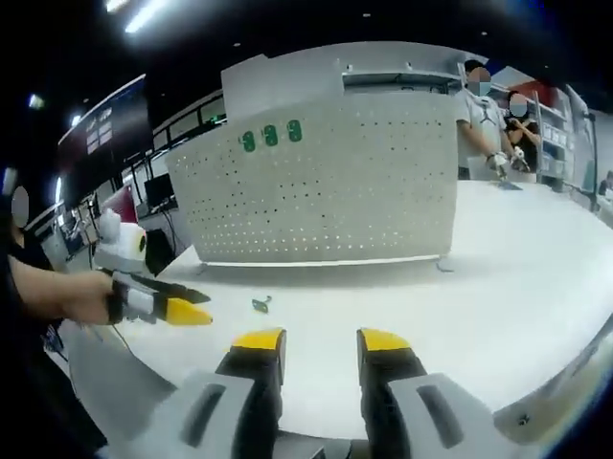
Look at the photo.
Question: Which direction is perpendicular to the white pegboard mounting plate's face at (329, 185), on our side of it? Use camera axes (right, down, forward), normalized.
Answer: [-0.22, 0.44, -0.87]

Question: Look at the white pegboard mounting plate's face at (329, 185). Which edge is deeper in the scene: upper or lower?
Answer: lower

